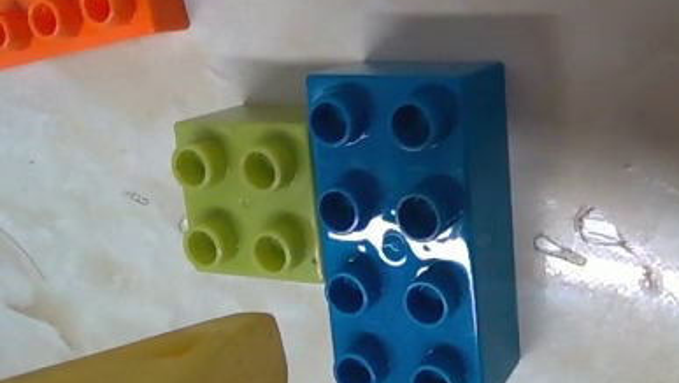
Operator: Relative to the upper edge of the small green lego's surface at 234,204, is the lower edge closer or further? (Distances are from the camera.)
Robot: Further.
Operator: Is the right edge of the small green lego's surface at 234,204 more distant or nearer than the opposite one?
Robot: Nearer.
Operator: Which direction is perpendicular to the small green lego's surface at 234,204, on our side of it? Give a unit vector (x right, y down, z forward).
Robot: (-0.53, 0.27, -0.80)
